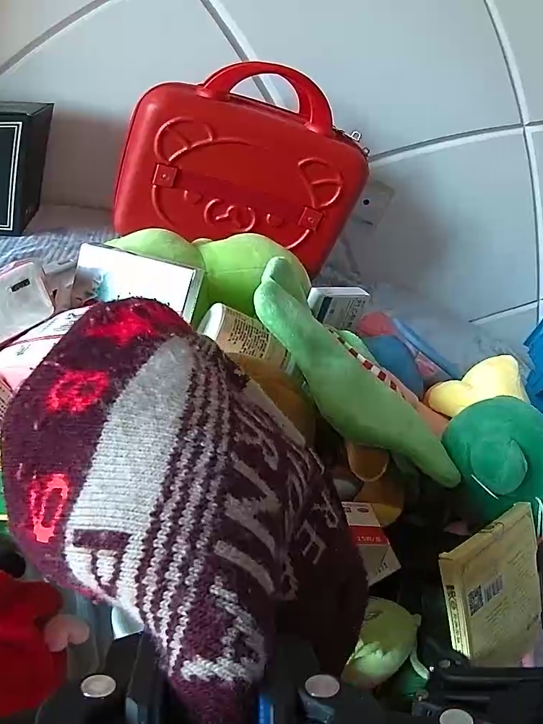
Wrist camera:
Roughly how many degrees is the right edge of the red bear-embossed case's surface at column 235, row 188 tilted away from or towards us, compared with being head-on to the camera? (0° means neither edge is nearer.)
Away by 2 deg
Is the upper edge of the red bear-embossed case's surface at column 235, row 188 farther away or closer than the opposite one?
Closer
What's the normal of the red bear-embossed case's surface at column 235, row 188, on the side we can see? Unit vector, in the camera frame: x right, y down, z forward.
x=0.08, y=0.62, z=-0.78
